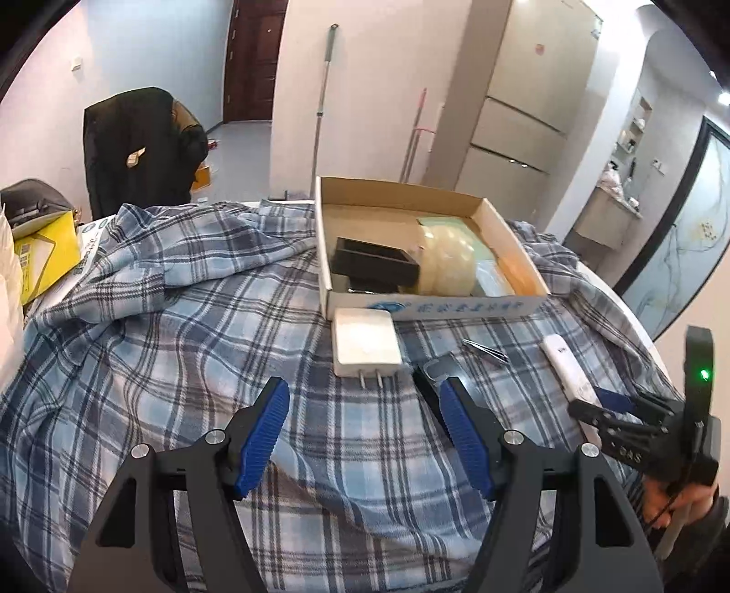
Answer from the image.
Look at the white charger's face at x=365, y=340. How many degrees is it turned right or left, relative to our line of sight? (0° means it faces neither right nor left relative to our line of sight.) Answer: 15° right
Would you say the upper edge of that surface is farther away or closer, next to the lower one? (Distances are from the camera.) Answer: farther away
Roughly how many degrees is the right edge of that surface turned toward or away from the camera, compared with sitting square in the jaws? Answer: 12° away
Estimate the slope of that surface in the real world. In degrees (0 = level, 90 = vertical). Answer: 3°
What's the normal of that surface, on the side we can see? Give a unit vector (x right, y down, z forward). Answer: x=0.22, y=-0.66, z=-0.72
